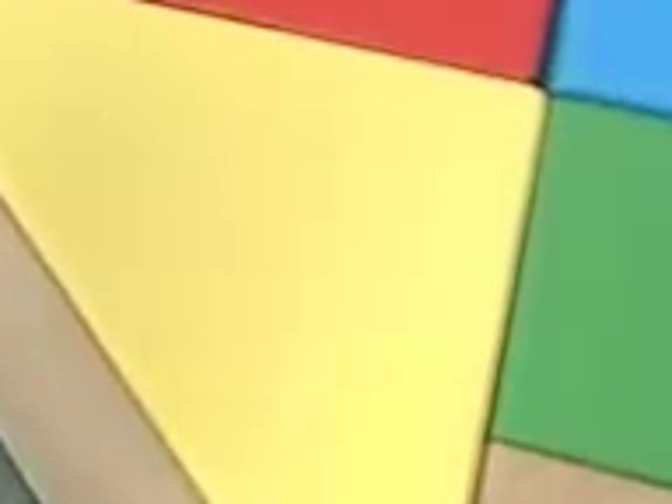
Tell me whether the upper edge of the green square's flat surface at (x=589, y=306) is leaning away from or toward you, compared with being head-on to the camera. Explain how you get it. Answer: Normal (right, down, forward): (0.34, -0.35, -0.87)
Result: away from me
